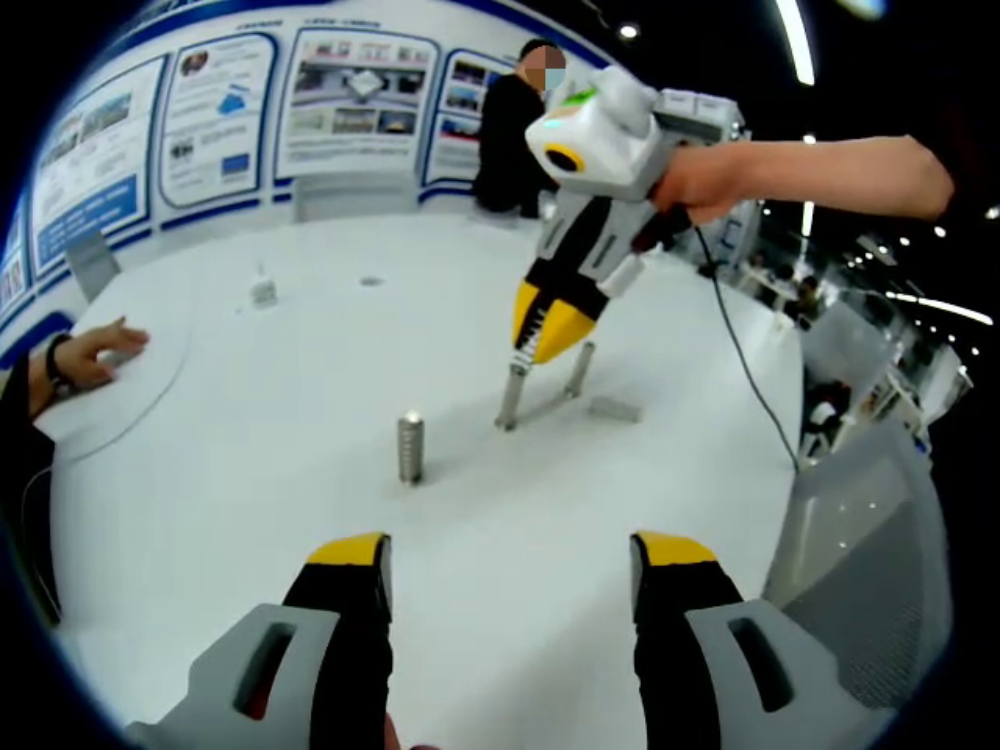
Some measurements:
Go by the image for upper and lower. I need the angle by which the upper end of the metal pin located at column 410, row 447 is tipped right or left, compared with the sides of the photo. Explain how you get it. Ends: upper column 411, row 411; lower column 410, row 483
Result: 0°.
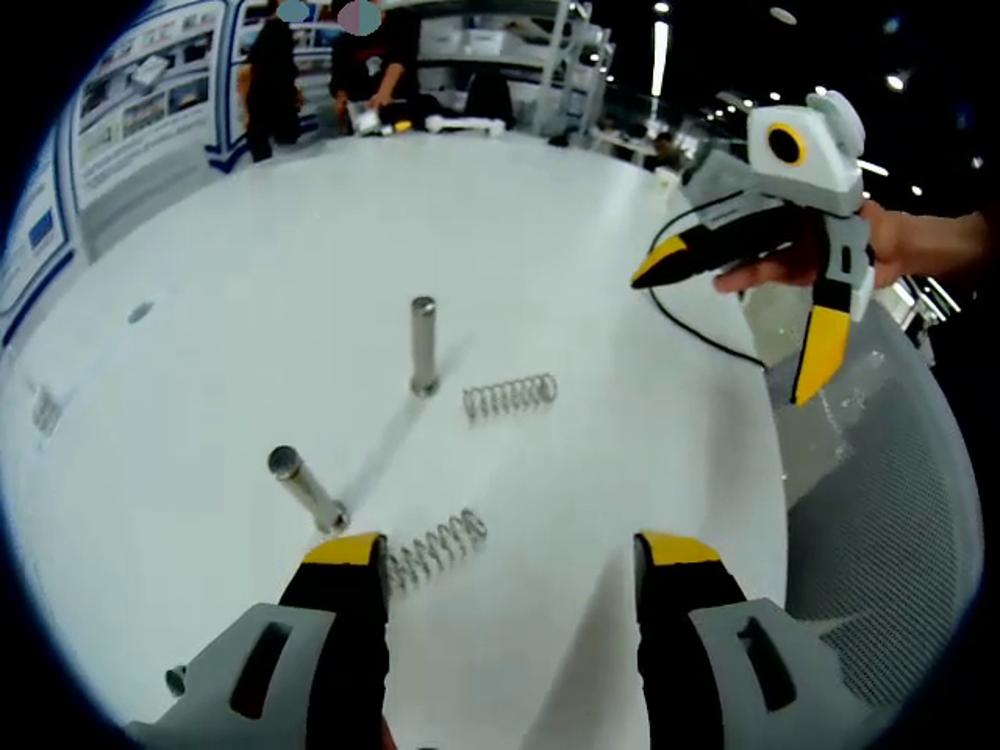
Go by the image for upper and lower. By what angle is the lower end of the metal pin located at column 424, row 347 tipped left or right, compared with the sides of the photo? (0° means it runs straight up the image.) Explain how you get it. Ends: lower column 426, row 397; upper column 422, row 297
Result: 2° right.
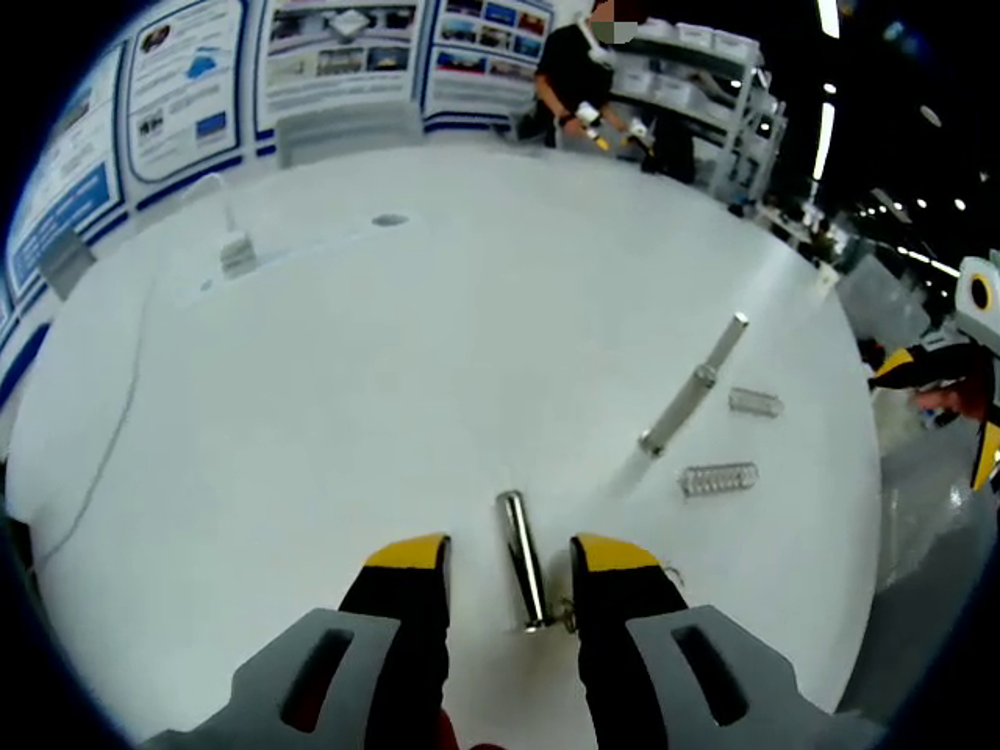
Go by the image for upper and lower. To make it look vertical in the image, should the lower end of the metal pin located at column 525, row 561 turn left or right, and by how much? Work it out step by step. Ends: lower column 542, row 630; upper column 508, row 491
Result: Turn it 13° left.
